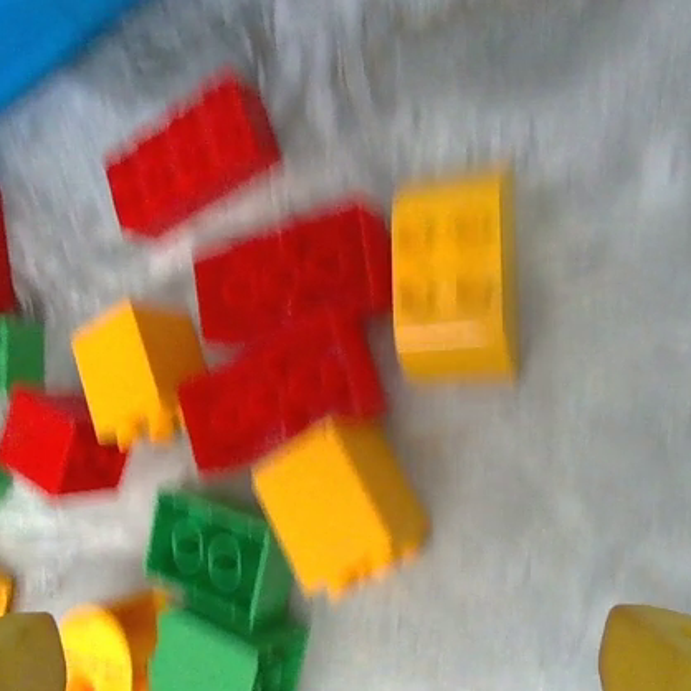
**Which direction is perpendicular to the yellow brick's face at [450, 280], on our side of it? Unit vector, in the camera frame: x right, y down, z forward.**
[-0.44, -0.10, -0.89]

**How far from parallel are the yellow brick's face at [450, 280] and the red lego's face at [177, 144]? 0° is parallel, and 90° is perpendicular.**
1 degree

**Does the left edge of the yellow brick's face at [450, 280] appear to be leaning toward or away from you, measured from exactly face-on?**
Away from me

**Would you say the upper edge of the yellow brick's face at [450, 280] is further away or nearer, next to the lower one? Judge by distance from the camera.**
Further away

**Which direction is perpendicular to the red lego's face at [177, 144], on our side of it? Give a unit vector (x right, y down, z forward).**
[-0.43, -0.07, -0.90]

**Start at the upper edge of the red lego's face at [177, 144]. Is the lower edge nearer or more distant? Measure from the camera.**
Nearer

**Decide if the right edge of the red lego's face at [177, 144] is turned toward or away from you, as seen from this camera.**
Toward me

